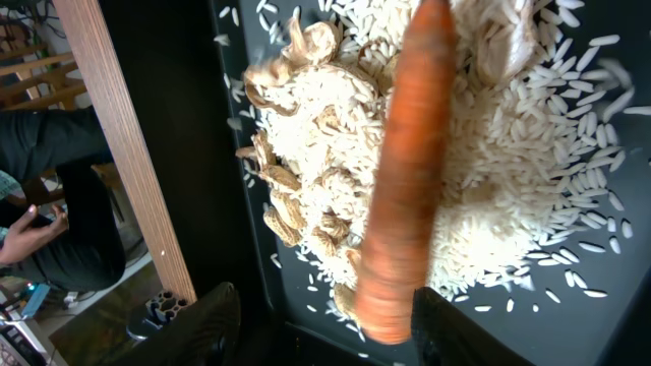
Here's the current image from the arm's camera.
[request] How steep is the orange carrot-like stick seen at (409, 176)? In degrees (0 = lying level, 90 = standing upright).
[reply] 6 degrees
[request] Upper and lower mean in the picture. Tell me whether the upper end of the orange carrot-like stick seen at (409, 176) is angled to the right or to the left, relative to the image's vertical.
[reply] right
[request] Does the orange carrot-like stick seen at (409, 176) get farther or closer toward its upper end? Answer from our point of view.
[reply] closer
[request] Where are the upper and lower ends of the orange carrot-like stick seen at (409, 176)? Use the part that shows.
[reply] (439, 0) and (379, 341)
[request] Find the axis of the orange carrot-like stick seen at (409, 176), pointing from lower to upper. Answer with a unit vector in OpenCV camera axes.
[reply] [0.05, -0.90, -0.44]
